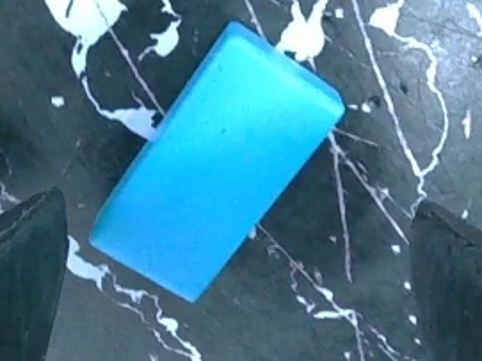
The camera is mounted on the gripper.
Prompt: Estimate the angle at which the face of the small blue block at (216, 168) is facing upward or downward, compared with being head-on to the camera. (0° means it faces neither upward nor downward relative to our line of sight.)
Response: 23 deg down

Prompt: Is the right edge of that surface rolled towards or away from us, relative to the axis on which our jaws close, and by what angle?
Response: 0 deg

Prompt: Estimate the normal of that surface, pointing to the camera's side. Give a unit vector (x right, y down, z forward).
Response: [0.00, 0.41, -0.91]

